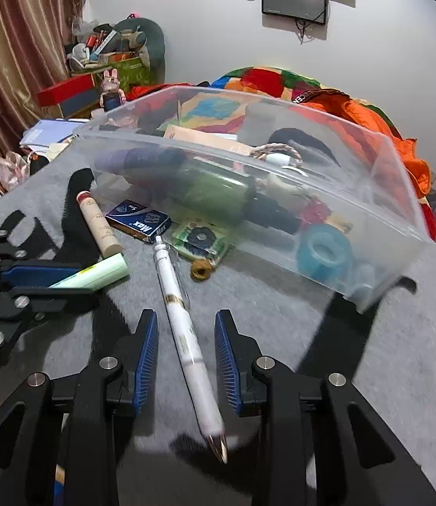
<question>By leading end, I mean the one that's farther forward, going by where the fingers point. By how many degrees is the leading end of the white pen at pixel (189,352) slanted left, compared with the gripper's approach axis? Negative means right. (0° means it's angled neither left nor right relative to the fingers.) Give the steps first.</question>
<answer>Ends: upper (157,236); lower (224,463)
Axis, lower to upper (right, down, forward): [-0.34, -0.72, 0.61]
Fingers: [-0.14, -0.23, 0.96]
Result: 17</answer>
